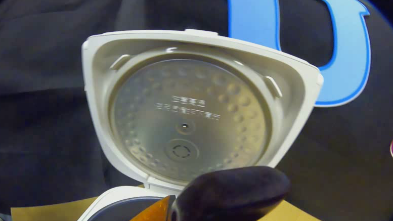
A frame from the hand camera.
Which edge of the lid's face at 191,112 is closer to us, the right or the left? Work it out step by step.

Normal (right, down, forward): x=-0.12, y=0.43, z=-0.89
Result: the right edge

